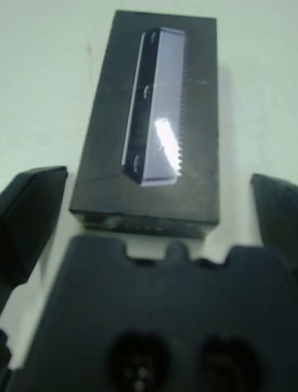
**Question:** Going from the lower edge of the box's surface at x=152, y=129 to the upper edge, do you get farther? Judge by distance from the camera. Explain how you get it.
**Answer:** Normal (right, down, forward): x=0.00, y=-0.34, z=-0.94
Result: Yep.

